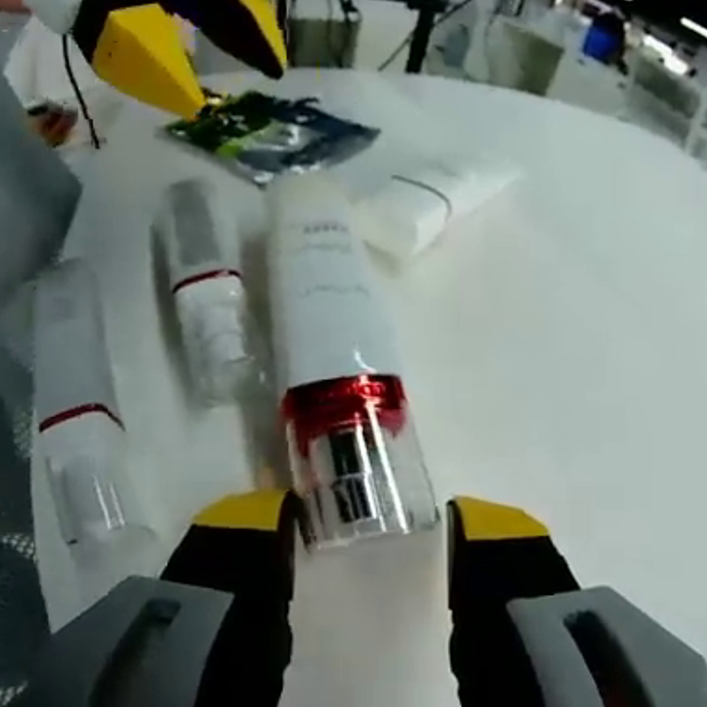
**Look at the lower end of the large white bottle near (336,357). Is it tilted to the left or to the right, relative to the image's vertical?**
right

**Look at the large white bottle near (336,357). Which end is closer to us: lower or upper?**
lower

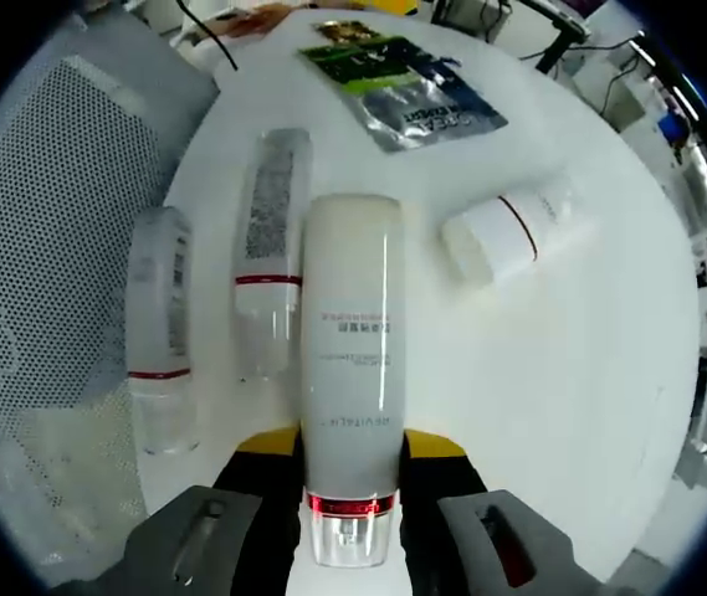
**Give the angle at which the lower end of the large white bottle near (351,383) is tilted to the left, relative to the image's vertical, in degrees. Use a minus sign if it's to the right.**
0

